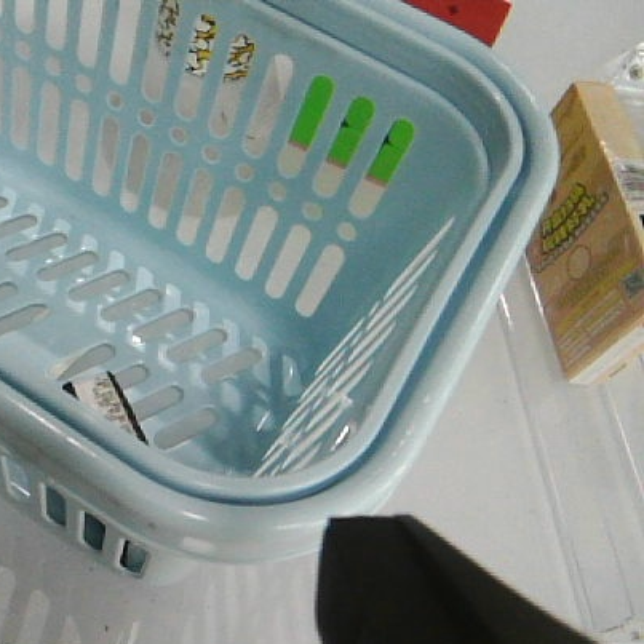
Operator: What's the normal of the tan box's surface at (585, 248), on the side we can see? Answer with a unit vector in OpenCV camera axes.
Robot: (-0.94, -0.07, -0.33)
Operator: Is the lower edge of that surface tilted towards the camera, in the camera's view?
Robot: yes
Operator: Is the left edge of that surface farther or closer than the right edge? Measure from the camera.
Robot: farther
